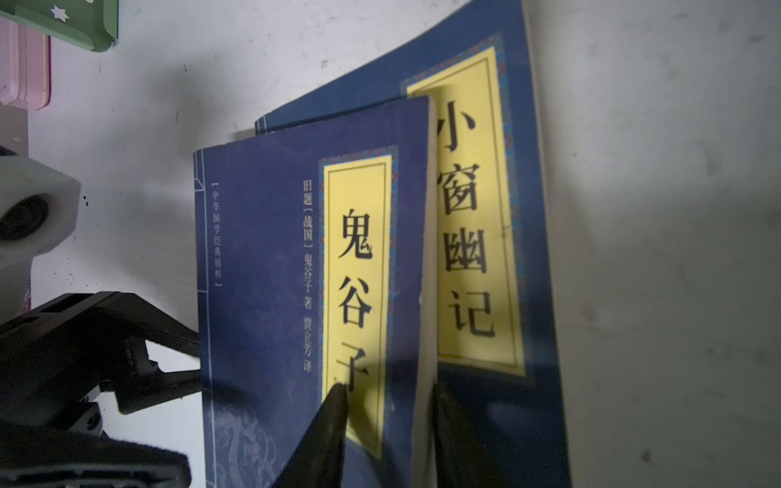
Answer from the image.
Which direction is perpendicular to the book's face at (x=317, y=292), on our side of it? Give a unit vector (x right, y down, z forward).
x=-0.50, y=0.02, z=-0.87
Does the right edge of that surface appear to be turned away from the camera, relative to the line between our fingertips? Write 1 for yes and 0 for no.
0
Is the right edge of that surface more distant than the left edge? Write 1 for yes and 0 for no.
0
